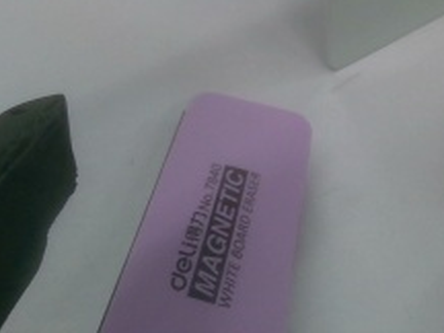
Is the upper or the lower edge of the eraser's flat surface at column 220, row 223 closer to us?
The lower edge.

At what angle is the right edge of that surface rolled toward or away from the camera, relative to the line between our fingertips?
Away from the camera by 5 degrees.

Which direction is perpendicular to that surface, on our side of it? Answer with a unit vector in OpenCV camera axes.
(0.10, -0.51, -0.86)

